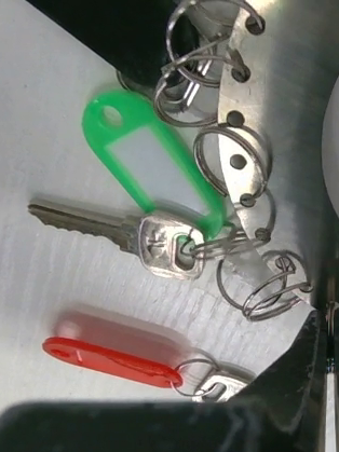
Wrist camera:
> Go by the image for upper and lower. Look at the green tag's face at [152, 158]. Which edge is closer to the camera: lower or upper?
Upper
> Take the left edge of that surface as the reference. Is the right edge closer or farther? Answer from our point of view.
Closer
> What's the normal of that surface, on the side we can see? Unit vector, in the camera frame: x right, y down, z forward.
[-0.28, 0.52, -0.81]
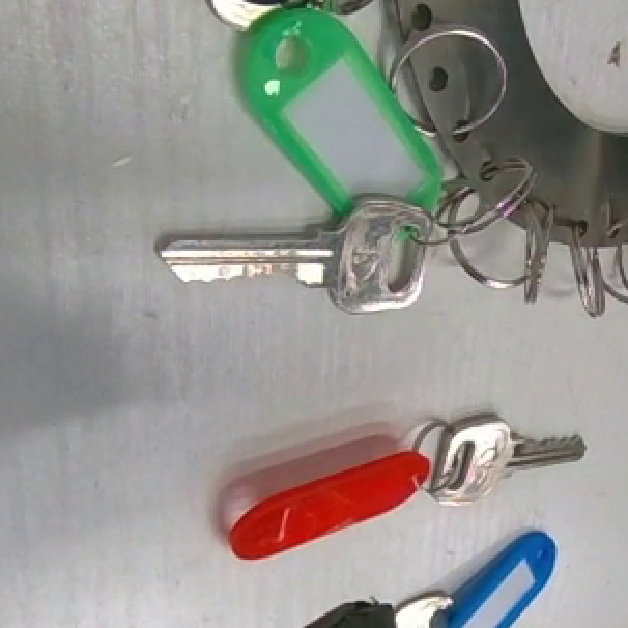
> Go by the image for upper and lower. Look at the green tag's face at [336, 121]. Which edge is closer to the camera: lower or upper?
Upper
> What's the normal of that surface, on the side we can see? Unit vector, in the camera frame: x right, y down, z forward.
[0.47, 0.39, -0.79]
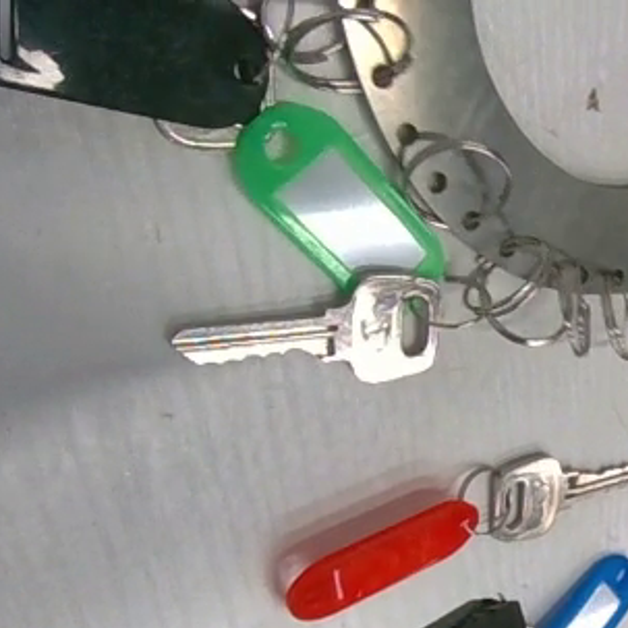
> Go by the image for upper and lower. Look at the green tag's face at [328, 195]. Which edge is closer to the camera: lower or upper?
Upper
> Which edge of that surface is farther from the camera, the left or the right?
Right
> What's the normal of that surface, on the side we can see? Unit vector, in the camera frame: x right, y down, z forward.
[0.37, 0.29, -0.88]
